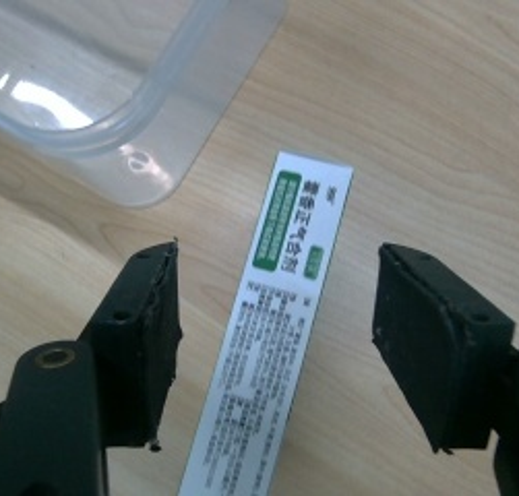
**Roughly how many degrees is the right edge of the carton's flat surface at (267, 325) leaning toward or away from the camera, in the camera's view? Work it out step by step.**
Normal (right, down, forward): x=0.00, y=-0.18, z=-0.98
Result: Away from the camera by 1°.

